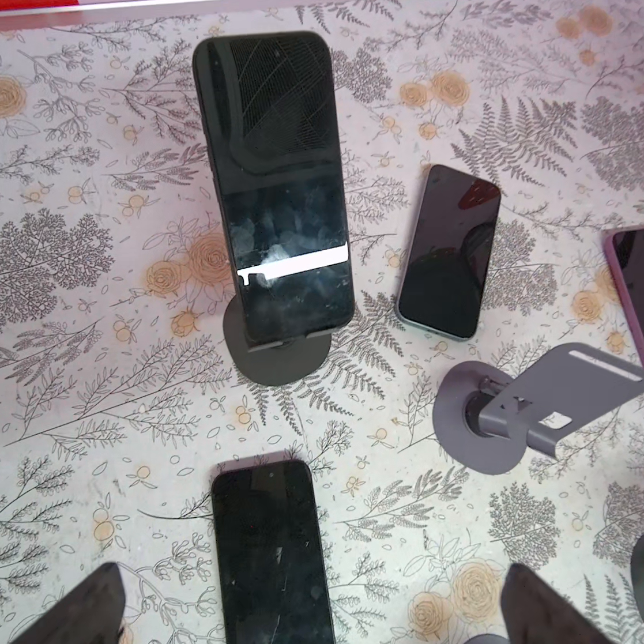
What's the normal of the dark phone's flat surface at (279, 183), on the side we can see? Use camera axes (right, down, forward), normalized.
[0.23, 0.22, -0.95]

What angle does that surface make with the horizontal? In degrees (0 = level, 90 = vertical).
31°

